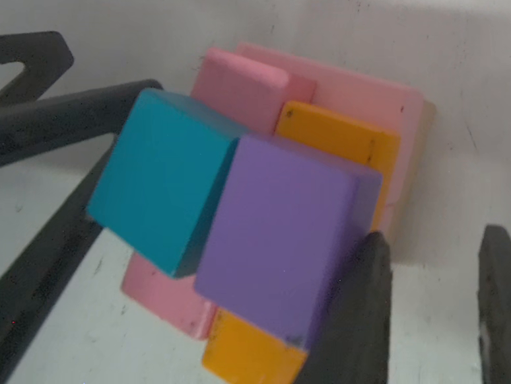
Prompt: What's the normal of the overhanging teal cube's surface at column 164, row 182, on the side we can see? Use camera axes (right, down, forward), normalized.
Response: x=-0.56, y=0.00, z=-0.83

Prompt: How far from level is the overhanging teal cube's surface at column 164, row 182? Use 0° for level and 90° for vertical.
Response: 2°

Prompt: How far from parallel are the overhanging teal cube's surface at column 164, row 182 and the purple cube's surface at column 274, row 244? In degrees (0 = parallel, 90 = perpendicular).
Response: 2°

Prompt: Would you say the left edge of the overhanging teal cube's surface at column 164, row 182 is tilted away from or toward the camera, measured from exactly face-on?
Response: away

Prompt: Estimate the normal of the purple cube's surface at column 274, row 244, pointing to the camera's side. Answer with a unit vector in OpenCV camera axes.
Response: x=-0.58, y=0.01, z=-0.81

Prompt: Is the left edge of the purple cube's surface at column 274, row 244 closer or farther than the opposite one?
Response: farther

